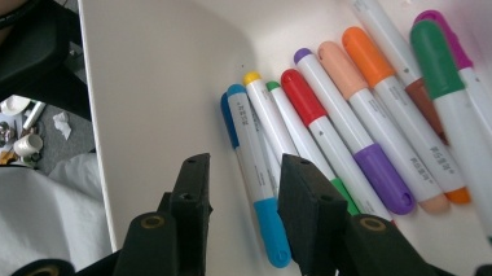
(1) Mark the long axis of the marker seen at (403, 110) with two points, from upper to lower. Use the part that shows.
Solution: (346, 29) and (468, 202)
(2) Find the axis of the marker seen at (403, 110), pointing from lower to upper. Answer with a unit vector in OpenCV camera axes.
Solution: [-0.43, -0.86, 0.28]
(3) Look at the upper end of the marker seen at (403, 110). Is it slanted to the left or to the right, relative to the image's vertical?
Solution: To the left
